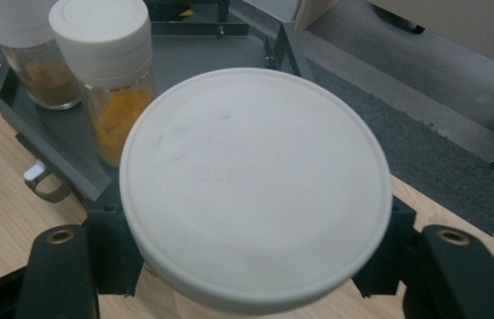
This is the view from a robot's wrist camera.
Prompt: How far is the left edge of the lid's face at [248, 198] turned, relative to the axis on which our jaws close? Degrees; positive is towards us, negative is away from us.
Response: 0

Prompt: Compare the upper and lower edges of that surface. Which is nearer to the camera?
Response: Lower

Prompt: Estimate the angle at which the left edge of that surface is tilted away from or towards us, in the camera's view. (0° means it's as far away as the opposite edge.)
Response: Towards by 7 degrees

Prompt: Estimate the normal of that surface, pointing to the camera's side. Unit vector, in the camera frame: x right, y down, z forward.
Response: [0.11, -0.50, -0.86]

